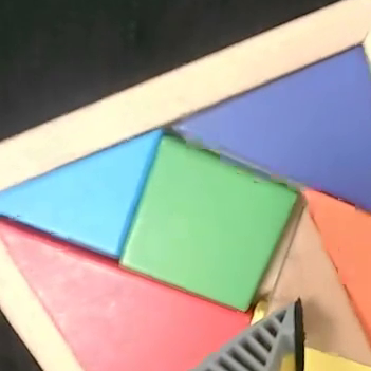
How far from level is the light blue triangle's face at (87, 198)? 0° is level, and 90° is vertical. 1°.
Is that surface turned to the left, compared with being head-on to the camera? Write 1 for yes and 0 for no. 1
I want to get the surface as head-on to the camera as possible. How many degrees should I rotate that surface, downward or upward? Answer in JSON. {"turn": "up", "degrees": 12}
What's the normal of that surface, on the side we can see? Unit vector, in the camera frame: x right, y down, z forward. x=-0.20, y=0.17, z=-0.97
